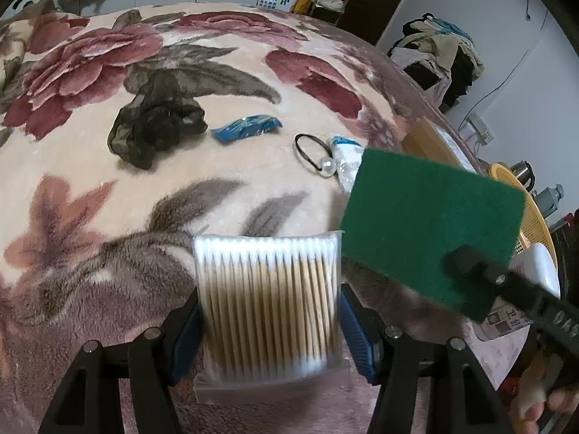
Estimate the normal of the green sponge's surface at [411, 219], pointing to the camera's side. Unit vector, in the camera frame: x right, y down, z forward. x=-0.70, y=-0.04, z=-0.71
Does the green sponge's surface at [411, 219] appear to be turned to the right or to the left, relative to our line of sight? left
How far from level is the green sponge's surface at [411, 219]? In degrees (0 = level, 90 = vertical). 66 degrees
